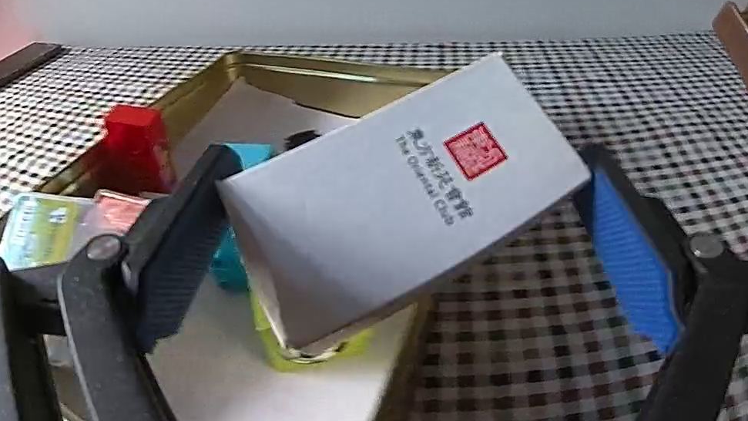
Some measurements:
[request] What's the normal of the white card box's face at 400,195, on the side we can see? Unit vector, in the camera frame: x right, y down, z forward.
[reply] (-0.07, -0.20, -0.98)
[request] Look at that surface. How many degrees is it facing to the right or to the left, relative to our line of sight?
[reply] to the left by 1 deg
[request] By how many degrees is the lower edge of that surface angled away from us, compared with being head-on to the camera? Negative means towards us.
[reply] -14
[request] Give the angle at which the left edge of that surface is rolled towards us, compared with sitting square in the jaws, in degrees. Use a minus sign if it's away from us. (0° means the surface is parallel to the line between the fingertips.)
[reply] -2
